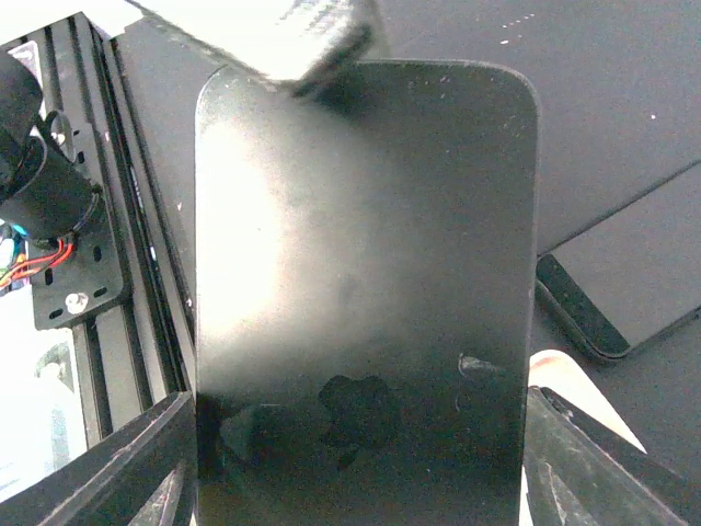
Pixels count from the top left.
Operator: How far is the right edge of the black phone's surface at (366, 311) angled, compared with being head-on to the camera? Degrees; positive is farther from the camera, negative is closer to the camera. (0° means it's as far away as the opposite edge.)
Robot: 0
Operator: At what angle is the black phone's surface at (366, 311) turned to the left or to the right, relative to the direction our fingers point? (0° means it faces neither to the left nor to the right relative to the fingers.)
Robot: 1° to the left
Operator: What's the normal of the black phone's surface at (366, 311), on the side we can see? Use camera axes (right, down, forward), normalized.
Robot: x=-0.03, y=0.05, z=-1.00
